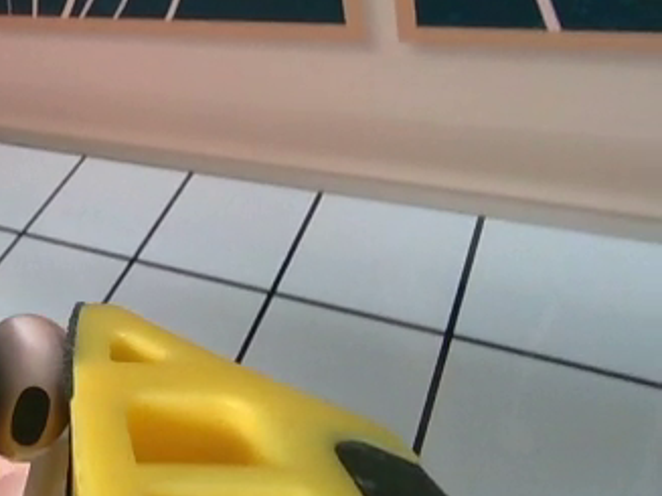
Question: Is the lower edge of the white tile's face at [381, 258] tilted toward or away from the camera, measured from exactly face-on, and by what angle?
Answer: toward the camera by 45°

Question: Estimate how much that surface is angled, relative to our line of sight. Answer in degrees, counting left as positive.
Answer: 5

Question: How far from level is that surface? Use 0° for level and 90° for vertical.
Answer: 0°

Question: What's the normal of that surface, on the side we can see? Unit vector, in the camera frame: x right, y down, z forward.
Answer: [-0.09, -0.72, -0.69]

